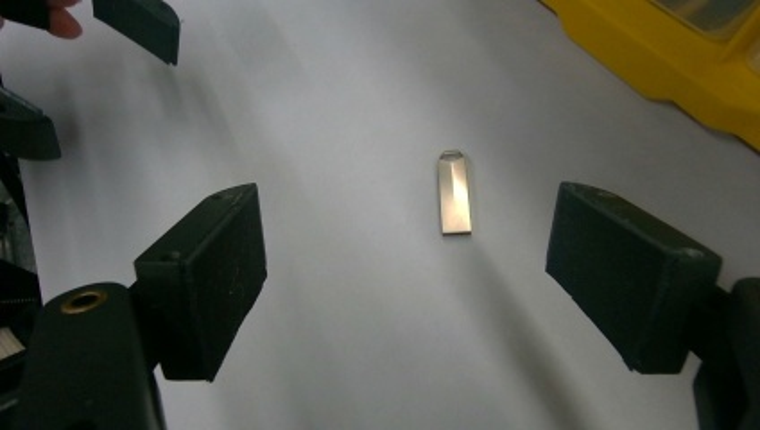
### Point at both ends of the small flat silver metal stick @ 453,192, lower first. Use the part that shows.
456,234 and 451,150

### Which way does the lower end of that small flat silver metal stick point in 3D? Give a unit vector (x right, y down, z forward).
(-0.01, 0.94, -0.35)

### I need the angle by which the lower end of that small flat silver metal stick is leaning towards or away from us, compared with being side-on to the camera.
towards us by 24 deg

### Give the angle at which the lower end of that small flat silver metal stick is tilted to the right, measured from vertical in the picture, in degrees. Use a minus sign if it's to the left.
3

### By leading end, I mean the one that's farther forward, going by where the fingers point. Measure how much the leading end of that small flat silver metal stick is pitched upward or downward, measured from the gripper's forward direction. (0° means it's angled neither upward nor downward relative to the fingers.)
upward by 52 deg

